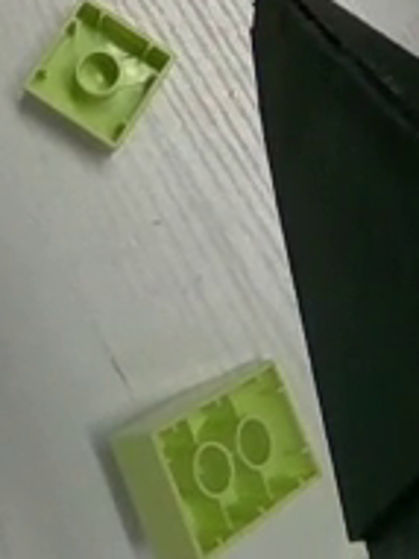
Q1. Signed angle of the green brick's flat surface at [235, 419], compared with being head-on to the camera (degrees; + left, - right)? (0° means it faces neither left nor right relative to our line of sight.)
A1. -39

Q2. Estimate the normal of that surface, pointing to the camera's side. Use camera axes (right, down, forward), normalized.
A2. x=0.61, y=-0.23, z=-0.76

